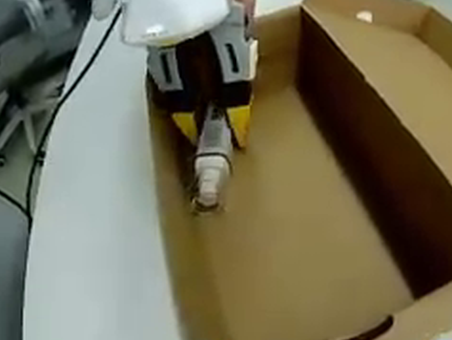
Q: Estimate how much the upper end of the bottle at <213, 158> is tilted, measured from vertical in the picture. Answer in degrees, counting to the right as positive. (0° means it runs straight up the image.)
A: 7
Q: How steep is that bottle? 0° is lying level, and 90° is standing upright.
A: 10 deg
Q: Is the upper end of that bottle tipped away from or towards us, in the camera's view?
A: Away
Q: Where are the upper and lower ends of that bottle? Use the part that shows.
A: <220, 106> and <207, 210>
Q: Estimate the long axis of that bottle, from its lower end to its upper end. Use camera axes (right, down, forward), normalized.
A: x=0.09, y=-0.86, z=0.50
